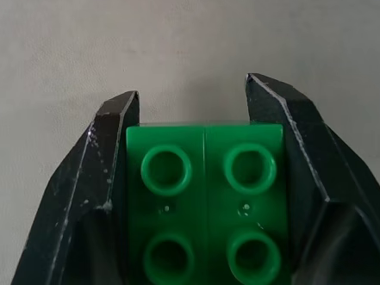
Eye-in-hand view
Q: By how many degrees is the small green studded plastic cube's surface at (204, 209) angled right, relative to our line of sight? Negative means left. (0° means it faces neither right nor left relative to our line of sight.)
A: 6
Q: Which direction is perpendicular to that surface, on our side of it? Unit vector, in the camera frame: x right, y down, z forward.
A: [0.07, -0.01, -1.00]
